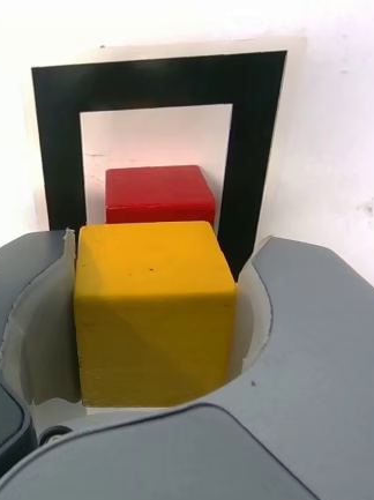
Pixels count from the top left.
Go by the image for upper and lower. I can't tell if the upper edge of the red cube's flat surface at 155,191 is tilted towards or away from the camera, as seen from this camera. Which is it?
away

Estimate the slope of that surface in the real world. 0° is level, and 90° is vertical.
89 deg

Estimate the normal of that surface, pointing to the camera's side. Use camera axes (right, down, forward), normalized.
x=0.05, y=-0.86, z=-0.51

